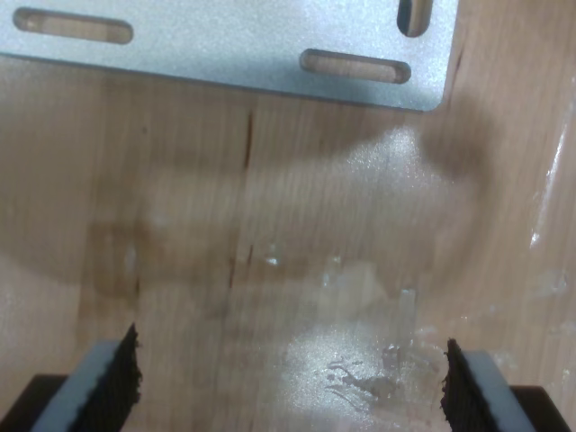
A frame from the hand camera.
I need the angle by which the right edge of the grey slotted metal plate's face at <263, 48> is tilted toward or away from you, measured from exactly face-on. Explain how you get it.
Normal (right, down, forward): (0.04, 0.19, -0.98)
Result: 0°.
